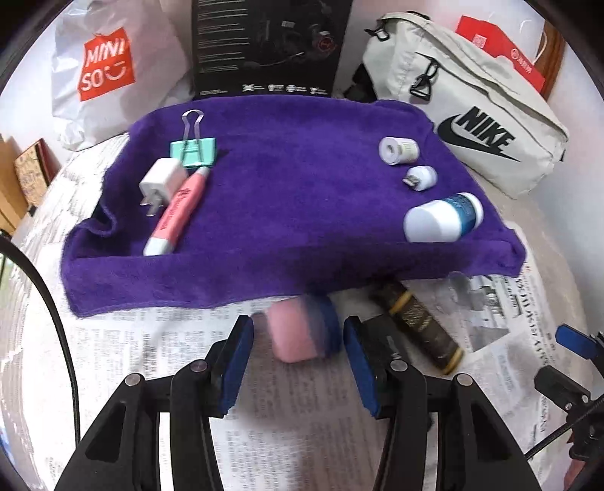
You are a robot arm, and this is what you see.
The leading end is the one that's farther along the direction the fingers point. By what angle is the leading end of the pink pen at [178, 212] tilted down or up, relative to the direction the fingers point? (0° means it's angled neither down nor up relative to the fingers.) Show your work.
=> Ends: upper [206, 166]; lower [153, 260]
Axis, lower to upper (right, down, forward): x=0.15, y=-0.82, z=0.56
Fingers: x=-0.03, y=-0.19, z=0.98
Result: Up by 45 degrees
